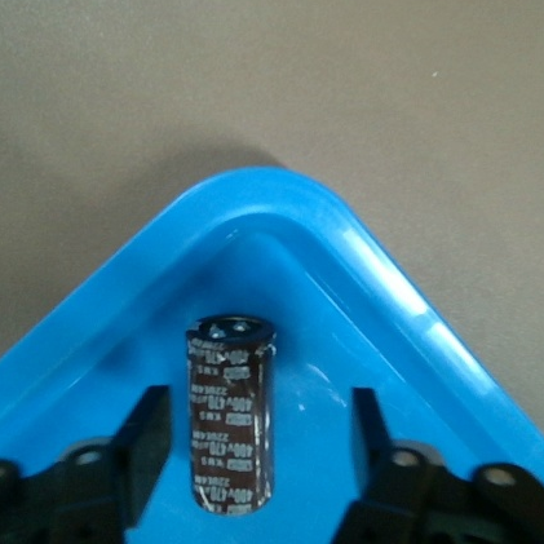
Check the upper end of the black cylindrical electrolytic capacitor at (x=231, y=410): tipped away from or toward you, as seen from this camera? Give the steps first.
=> Ends: upper (x=230, y=316); lower (x=234, y=515)
Axis, lower to upper (right, down, forward): (-0.01, -0.97, -0.22)
Result: Toward.
